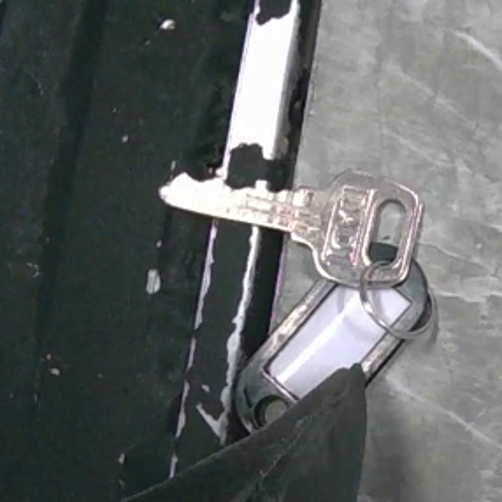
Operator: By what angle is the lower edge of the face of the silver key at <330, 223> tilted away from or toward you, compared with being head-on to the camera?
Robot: 10 degrees toward.
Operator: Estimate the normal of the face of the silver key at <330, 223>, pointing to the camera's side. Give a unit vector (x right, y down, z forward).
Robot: (-0.16, -0.14, -0.98)
